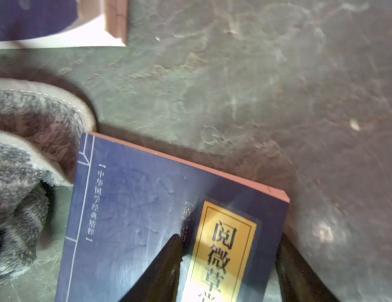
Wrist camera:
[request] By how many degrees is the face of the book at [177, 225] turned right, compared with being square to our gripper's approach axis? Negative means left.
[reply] -14
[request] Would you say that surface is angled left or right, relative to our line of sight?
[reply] Left.
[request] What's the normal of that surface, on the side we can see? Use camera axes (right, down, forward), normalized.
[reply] [-0.40, 0.03, -0.92]
